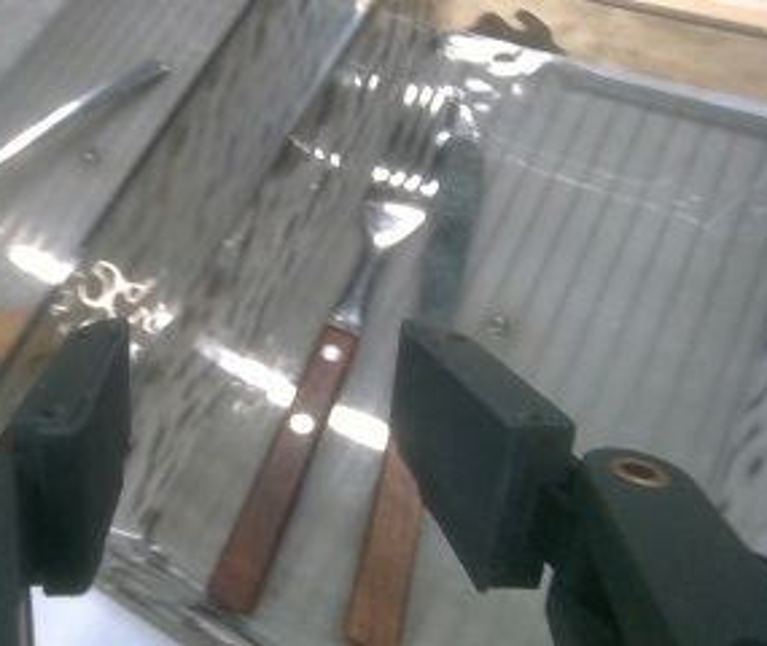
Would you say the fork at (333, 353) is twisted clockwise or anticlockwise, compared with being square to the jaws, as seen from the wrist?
Clockwise.
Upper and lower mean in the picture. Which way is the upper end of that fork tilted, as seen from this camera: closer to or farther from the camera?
Farther.
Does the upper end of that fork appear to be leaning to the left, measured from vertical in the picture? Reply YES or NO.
NO
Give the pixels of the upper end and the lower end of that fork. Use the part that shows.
(441, 91) and (227, 608)
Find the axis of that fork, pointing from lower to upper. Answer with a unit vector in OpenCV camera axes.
x=0.32, y=-0.86, z=0.40
